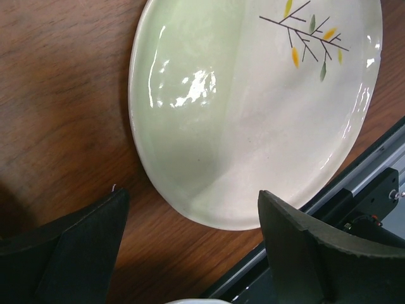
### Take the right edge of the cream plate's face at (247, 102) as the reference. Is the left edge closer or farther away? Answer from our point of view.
Closer

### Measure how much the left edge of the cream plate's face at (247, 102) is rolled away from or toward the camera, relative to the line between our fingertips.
26 degrees toward

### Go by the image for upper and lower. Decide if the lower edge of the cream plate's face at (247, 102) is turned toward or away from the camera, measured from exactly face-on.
Away

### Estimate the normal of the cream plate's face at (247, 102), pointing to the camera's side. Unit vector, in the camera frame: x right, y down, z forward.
[0.43, 0.34, -0.84]

